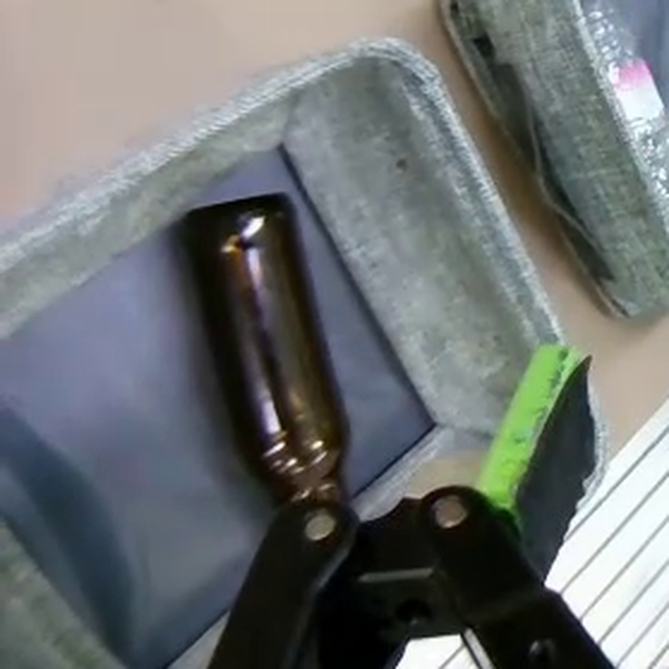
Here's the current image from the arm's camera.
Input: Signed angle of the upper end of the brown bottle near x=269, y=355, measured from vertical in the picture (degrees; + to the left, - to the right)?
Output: 16
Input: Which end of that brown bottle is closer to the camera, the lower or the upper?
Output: The upper end.
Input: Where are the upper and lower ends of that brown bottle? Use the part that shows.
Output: x=231, y=201 and x=319, y=506
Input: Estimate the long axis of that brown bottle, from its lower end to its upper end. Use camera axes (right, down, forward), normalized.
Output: (-0.25, -0.94, -0.24)
